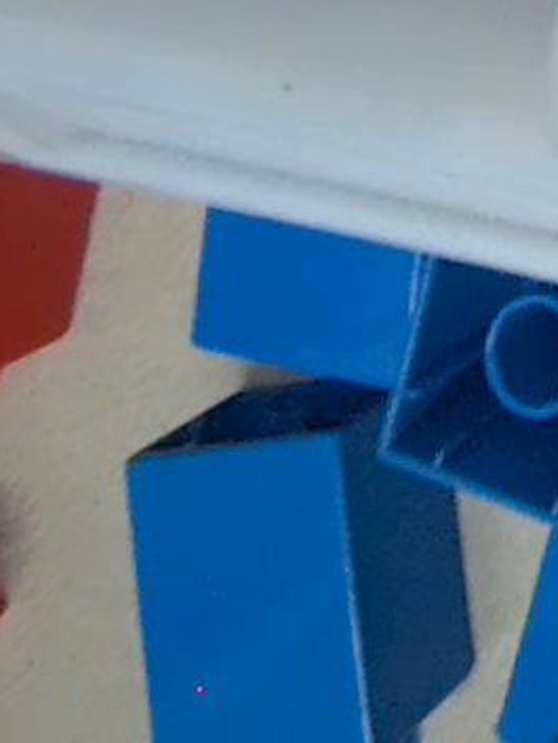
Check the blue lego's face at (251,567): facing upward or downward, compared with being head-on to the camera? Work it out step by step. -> Normal (right, down, forward): [-0.67, 0.37, -0.65]
Result: downward
